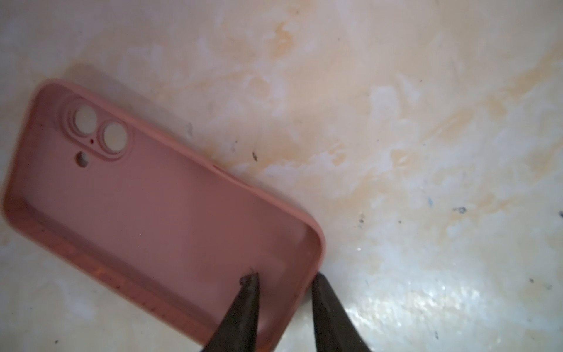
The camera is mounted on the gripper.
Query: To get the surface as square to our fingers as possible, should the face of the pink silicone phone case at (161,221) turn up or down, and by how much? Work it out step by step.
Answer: Normal (right, down, forward): (-0.06, 0.05, -1.00)
Fingers: (0.01, -0.46, 0.89)
Result: turn it 24° down
